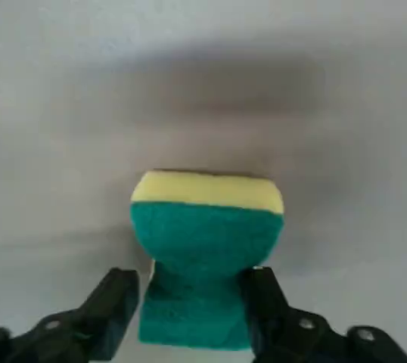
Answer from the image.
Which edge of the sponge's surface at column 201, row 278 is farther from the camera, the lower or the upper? the lower edge
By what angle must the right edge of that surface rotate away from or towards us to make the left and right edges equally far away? turn it away from us by 6°
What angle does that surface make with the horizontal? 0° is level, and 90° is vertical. 1°
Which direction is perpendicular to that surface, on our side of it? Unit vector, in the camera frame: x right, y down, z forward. (-0.07, 0.47, -0.88)
